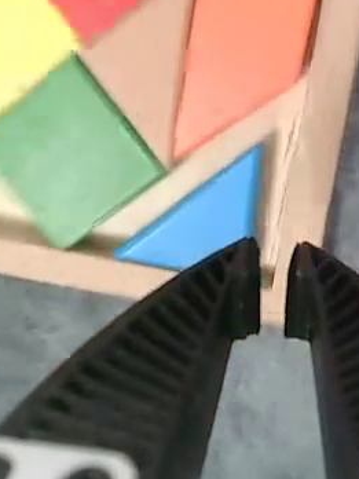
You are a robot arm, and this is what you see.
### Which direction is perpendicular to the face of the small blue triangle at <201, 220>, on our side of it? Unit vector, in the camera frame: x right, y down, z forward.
(-0.26, 0.41, -0.87)

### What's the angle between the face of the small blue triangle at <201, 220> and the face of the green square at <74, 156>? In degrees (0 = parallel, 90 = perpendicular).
5 deg

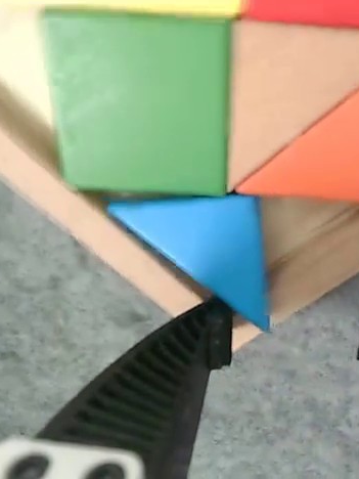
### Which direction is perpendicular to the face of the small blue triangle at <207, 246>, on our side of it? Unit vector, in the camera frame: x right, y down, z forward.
(-0.16, 0.38, -0.91)

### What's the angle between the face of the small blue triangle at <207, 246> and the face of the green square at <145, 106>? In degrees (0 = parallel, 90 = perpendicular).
9 deg

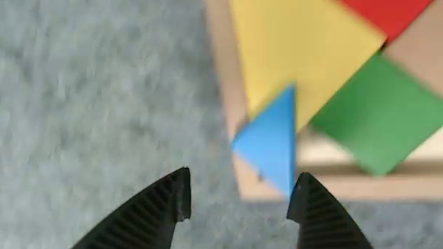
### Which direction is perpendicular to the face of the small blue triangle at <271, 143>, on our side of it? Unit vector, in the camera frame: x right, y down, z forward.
(-0.30, 0.32, -0.90)

